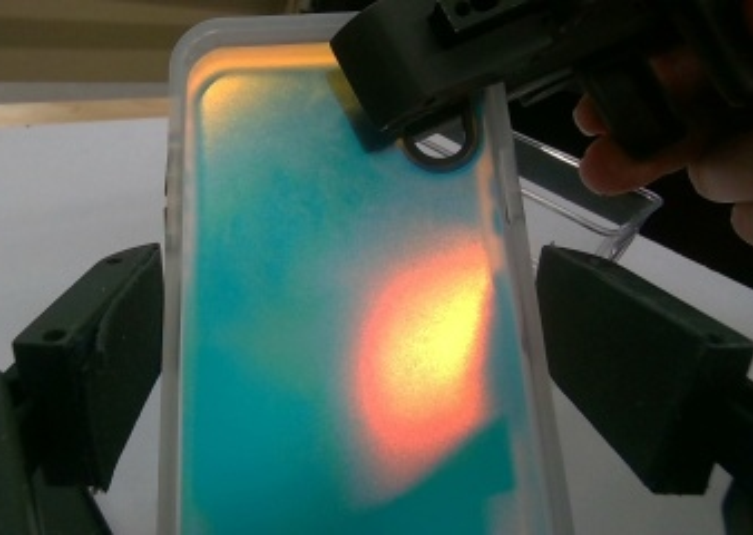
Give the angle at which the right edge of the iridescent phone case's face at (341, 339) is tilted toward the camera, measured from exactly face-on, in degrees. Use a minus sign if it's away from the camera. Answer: -2
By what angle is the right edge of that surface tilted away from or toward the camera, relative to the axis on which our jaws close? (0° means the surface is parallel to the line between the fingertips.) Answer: toward the camera by 3°
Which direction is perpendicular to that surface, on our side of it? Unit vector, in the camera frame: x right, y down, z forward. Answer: x=0.10, y=-0.23, z=-0.97
